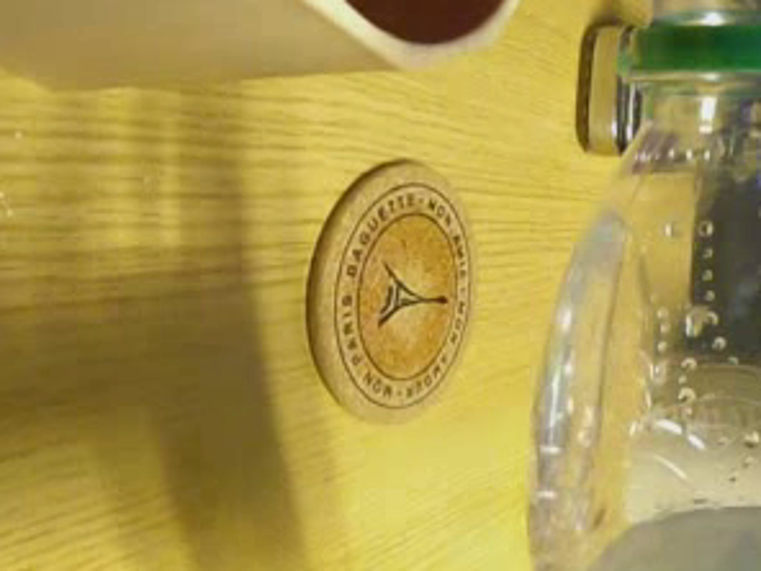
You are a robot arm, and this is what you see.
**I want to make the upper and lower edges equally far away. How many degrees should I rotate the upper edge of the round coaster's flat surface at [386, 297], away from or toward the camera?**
turn it toward the camera by 4 degrees

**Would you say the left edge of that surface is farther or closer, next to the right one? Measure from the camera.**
closer

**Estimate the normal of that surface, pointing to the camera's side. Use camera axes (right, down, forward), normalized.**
x=0.74, y=-0.05, z=-0.67

